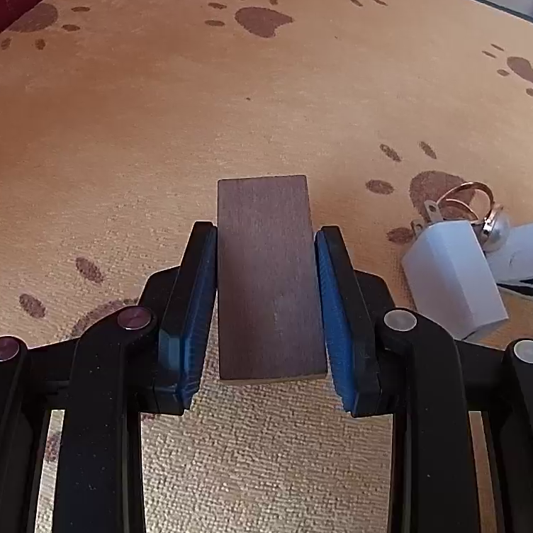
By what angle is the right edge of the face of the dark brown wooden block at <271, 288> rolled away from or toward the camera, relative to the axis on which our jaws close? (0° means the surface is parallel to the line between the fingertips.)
toward the camera by 4 degrees
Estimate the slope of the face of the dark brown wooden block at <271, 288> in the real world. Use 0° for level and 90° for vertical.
20 degrees
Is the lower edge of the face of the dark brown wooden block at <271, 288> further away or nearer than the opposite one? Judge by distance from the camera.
nearer
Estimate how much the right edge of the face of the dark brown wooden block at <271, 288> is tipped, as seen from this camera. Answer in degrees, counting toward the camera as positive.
2
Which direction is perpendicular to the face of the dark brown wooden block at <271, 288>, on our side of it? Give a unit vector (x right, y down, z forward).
[-0.05, -0.22, -0.97]
